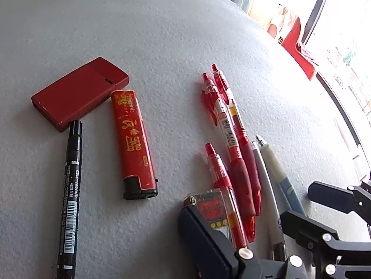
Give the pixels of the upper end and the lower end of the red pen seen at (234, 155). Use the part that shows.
(202, 73) and (250, 241)

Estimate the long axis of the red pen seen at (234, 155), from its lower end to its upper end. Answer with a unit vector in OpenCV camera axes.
(-0.20, -0.84, 0.50)

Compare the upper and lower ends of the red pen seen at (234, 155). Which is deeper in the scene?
The upper end

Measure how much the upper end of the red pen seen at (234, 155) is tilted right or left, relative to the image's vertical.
16 degrees left

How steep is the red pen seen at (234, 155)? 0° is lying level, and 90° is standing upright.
0 degrees

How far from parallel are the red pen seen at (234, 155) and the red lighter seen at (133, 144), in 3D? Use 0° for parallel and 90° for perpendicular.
5 degrees

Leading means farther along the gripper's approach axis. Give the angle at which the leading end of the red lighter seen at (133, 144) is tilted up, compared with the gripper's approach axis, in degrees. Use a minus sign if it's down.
45

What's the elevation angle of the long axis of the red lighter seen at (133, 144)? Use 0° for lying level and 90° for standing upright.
1 degree

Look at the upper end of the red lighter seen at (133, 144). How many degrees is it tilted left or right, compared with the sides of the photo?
11 degrees left

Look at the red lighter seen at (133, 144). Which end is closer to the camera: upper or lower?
The lower end

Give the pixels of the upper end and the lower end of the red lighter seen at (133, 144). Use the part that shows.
(122, 89) and (142, 198)

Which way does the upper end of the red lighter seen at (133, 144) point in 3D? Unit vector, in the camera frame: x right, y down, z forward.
(-0.28, -0.85, 0.45)

